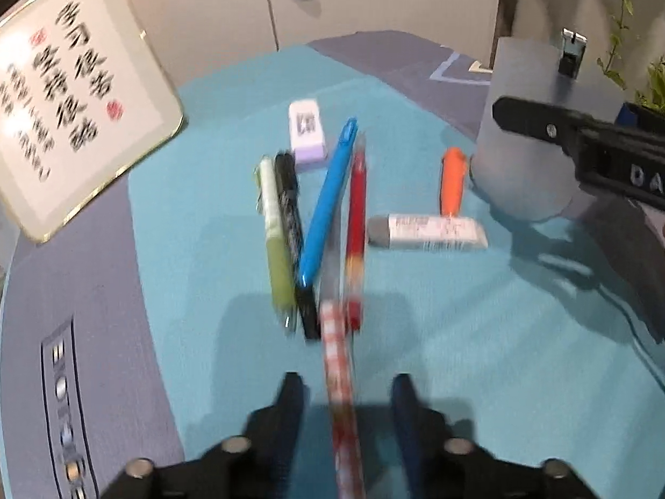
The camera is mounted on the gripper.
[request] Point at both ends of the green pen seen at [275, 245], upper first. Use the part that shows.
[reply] [265, 156] and [289, 333]
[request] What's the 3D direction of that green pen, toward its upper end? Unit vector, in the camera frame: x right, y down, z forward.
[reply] x=-0.21, y=-0.77, z=0.60
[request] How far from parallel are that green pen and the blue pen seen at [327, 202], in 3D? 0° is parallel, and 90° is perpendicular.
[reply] 25°
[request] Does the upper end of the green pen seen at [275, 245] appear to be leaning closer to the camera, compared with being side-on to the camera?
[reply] No
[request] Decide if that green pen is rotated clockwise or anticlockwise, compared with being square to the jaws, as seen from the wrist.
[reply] Anticlockwise
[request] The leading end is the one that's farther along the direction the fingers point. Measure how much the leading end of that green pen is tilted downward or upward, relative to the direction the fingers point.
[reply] 46° upward
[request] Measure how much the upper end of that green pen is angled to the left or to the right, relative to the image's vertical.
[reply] 8° to the left
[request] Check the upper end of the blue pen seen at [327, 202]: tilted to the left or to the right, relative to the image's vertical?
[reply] To the right
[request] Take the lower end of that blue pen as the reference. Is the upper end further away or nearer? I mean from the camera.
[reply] Further away
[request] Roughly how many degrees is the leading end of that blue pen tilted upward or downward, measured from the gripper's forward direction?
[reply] 50° upward
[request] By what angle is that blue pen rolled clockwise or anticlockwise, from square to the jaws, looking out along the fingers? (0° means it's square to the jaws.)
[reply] 13° clockwise
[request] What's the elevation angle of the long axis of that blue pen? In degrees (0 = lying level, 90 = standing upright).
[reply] 3°
